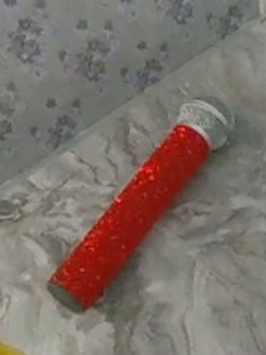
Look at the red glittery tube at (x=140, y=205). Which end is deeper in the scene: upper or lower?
The upper end
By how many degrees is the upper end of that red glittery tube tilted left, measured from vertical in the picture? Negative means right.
-38
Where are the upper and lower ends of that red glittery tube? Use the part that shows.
(x=217, y=106) and (x=62, y=303)
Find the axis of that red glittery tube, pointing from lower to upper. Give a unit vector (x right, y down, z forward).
x=0.59, y=-0.73, z=0.36
